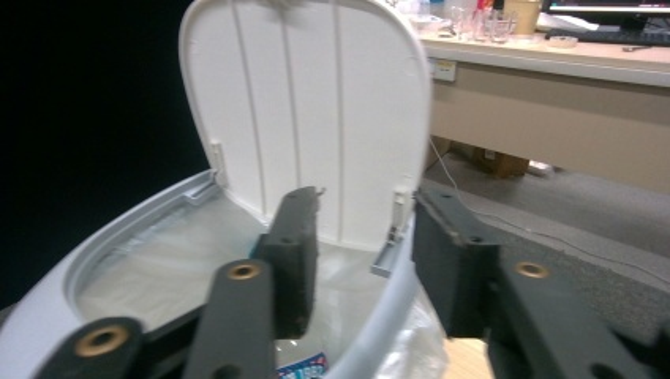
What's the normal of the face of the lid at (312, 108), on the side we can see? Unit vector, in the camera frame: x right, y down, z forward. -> [-0.49, 0.47, -0.73]
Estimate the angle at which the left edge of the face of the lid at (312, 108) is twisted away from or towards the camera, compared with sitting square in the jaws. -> 30° away from the camera
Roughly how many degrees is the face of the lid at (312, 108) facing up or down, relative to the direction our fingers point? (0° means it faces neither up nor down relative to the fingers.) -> 16° down
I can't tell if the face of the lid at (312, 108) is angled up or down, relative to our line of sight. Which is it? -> down
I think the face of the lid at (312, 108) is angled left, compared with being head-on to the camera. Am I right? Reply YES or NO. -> YES
